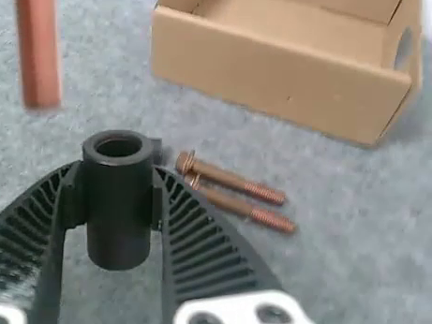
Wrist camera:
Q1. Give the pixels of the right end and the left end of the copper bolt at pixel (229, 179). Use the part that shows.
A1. (285, 201) and (177, 158)

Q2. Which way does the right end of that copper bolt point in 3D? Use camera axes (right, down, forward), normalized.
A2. (0.93, 0.36, 0.07)

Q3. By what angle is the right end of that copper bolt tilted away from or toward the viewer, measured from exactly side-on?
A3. Away by 7 deg.

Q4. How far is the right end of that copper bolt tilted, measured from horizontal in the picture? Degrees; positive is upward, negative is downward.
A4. -22

